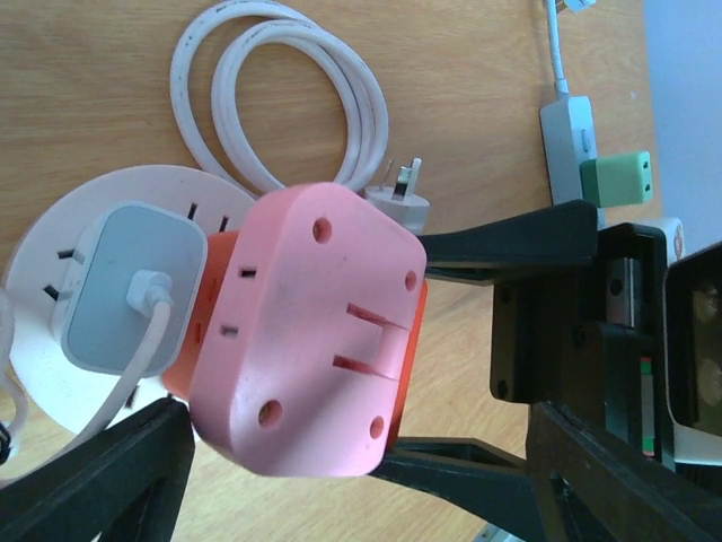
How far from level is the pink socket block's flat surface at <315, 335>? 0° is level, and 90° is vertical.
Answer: 7 degrees
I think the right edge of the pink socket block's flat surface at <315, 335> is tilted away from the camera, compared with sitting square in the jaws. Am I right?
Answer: yes
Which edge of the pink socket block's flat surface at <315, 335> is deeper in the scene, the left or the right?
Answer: right
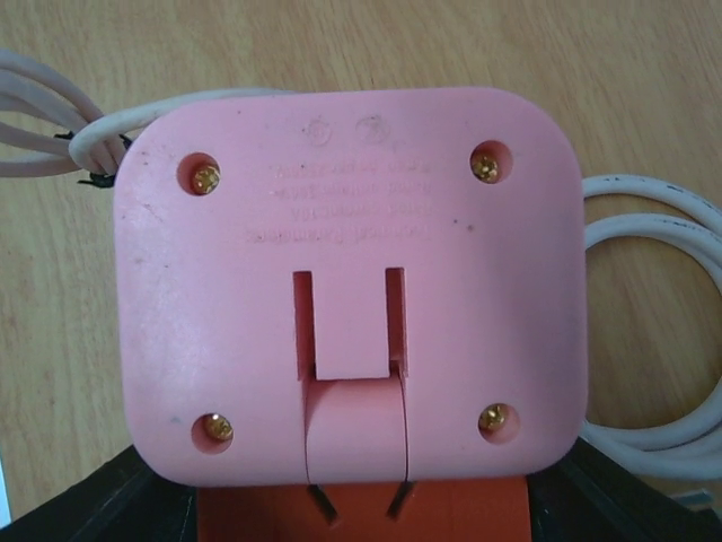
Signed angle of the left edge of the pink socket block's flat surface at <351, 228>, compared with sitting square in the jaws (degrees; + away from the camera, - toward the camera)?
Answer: 0
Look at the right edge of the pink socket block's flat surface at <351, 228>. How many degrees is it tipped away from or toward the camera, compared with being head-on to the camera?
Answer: toward by 2 degrees
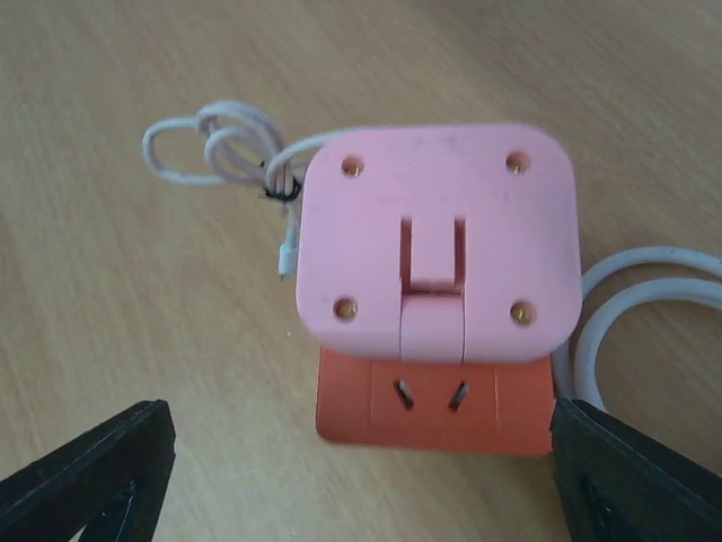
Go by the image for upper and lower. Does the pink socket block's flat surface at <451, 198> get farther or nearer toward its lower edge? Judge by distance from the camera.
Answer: nearer
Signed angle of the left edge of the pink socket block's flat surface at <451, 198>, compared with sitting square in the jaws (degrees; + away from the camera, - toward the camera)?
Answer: 8
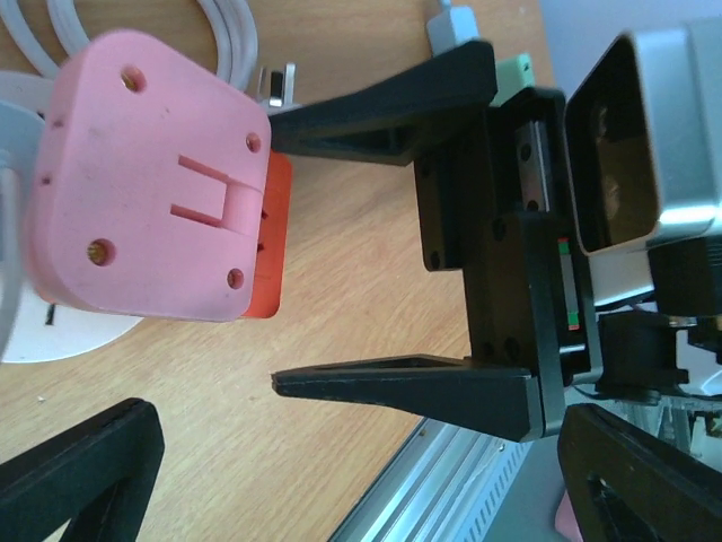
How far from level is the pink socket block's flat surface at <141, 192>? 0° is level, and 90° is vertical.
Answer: 8 degrees
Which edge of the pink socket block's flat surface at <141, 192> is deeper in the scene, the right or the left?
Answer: right
